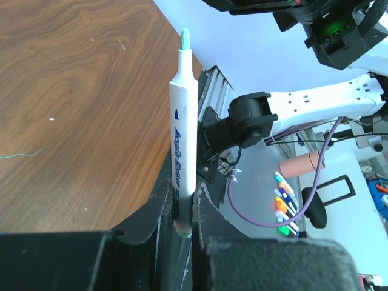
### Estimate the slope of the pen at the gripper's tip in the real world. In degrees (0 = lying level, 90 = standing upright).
36°.

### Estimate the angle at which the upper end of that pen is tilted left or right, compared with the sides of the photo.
0°.

